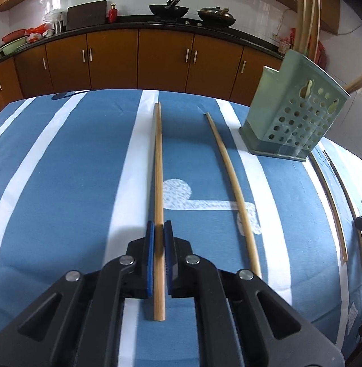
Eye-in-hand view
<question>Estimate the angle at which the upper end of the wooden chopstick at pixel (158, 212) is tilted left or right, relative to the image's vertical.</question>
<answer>0 degrees</answer>
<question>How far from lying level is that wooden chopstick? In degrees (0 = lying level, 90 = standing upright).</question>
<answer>1 degree</answer>
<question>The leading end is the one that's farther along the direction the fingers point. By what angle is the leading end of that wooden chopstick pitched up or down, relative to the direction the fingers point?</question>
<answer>37 degrees up</answer>
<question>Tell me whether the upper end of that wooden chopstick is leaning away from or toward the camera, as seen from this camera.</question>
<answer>away</answer>
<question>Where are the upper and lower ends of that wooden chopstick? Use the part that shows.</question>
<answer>(158, 102) and (159, 320)</answer>
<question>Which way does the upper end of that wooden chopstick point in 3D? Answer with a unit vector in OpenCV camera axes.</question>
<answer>[-0.08, -0.79, 0.60]</answer>
